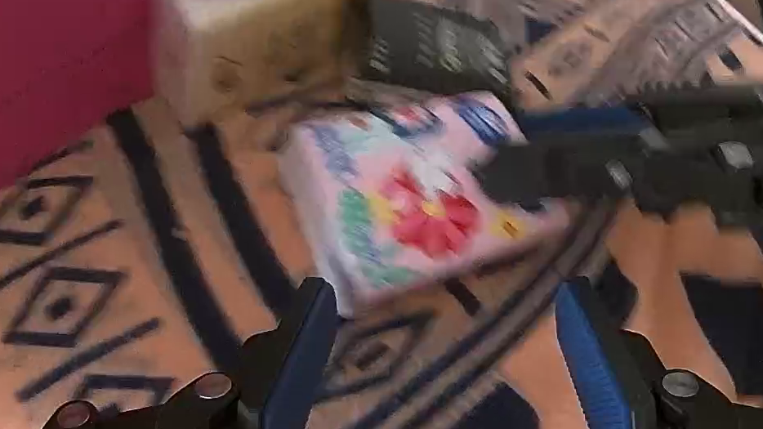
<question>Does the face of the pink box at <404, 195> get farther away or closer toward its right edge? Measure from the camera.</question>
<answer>farther away</answer>
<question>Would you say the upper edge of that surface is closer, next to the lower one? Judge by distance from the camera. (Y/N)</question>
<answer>N</answer>
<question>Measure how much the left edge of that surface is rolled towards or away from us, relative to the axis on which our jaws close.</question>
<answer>22° towards us</answer>
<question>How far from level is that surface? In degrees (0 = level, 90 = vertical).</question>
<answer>5°</answer>
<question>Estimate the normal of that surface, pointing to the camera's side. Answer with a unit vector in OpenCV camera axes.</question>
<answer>[0.28, -0.41, -0.87]</answer>
